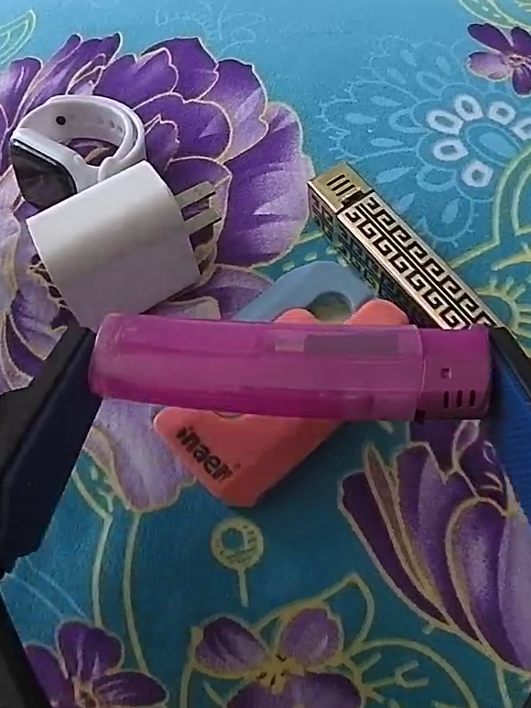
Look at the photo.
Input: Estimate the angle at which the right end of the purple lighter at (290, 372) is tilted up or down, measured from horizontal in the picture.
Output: Down by 3 deg
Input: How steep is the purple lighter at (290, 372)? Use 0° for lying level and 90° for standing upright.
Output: 3 deg
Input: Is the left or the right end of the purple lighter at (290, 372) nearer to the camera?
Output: Right
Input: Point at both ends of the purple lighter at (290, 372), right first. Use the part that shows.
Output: (490, 373) and (91, 355)
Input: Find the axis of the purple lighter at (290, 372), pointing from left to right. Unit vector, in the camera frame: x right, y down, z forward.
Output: (0.98, 0.05, -0.17)
